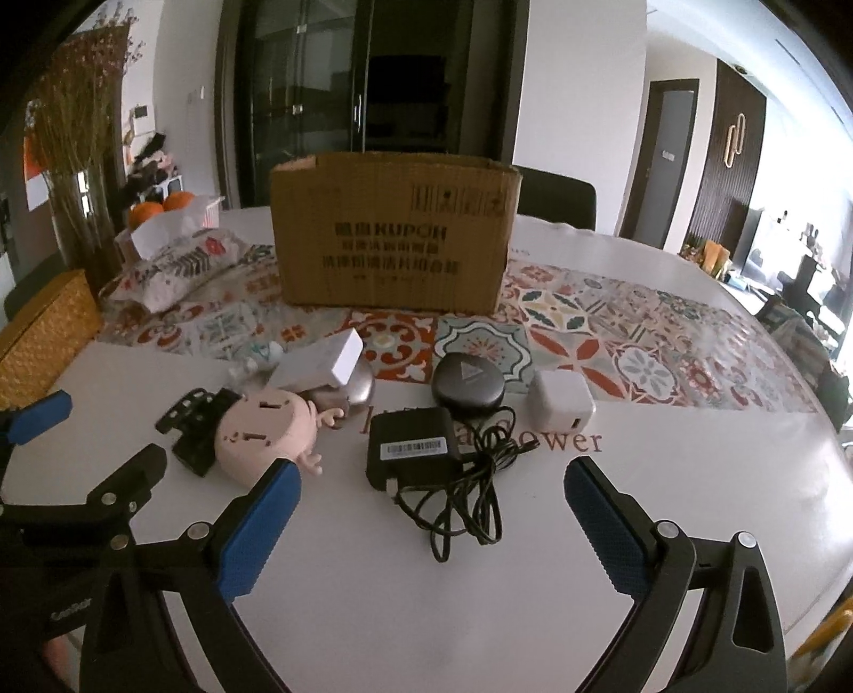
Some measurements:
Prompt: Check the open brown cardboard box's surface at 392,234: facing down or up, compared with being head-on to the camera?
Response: down

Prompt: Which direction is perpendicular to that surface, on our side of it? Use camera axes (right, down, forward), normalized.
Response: [-0.01, 0.63, -0.78]

